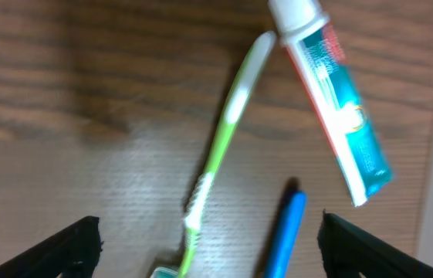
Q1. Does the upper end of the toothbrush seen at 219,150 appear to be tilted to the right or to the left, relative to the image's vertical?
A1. right

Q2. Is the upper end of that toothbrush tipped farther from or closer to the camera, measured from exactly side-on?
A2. closer

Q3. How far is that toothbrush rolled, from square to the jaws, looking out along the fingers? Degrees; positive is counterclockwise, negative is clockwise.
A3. -19

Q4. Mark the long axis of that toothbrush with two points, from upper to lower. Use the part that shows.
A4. 263,28 and 173,275

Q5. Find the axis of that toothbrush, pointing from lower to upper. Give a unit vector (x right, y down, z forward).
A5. x=0.33, y=-0.92, z=-0.20

